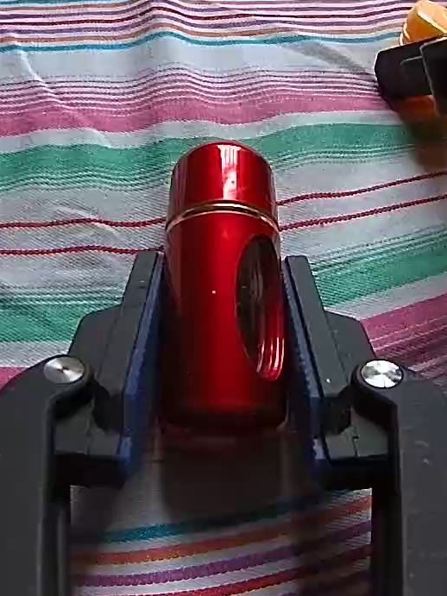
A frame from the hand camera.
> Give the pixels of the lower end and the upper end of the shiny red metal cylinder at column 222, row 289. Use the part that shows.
column 223, row 435 and column 220, row 142
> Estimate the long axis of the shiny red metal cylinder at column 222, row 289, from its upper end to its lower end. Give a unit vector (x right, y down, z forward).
x=0.01, y=0.93, z=-0.36
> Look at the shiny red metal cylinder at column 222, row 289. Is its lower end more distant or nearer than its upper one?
Nearer.
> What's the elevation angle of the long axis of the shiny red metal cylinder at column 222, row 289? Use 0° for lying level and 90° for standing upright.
4°.
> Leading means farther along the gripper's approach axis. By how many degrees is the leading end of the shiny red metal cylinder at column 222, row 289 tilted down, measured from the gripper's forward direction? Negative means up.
-36
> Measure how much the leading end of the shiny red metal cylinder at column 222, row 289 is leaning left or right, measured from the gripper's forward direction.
0°.
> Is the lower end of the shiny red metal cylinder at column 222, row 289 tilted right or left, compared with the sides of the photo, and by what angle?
0°.
